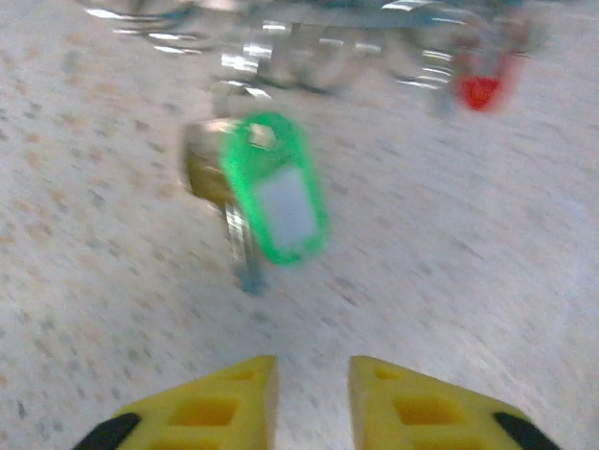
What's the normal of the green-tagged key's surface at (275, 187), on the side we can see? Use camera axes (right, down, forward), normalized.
[0.41, 0.34, -0.84]

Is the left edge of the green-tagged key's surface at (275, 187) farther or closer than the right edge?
closer

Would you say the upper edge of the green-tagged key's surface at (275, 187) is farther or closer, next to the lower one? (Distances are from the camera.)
closer

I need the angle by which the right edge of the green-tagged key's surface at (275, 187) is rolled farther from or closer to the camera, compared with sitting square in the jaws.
farther by 26°

